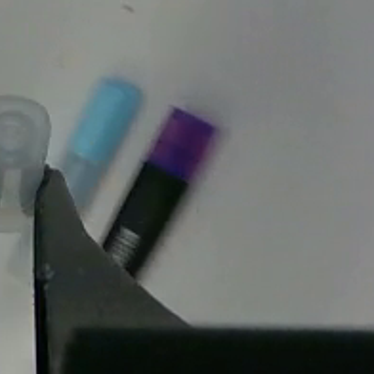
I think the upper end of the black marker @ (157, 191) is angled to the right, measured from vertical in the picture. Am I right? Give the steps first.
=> Ends: upper (197, 116); lower (117, 266)
Result: Yep.
